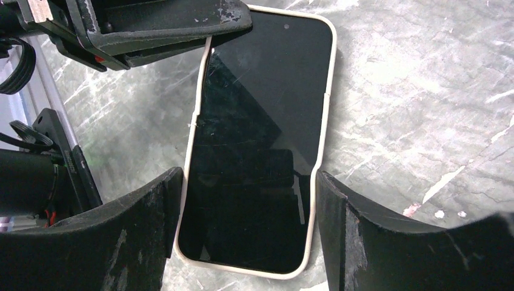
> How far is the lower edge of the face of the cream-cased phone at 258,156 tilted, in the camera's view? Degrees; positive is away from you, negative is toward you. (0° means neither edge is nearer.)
-3
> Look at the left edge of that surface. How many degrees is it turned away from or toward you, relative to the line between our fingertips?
5° away.
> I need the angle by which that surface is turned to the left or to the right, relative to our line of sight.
6° left.
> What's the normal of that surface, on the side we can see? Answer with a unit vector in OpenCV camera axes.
[-0.11, -0.09, -0.99]
